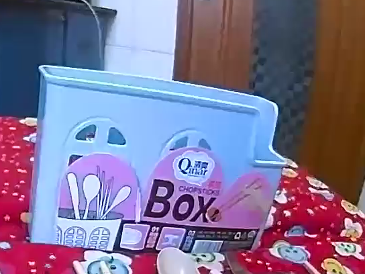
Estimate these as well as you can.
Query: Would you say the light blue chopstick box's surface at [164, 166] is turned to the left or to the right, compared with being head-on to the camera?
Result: right
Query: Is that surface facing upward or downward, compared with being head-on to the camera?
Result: down
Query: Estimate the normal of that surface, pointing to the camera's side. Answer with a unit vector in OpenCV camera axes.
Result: [0.39, 0.28, -0.88]
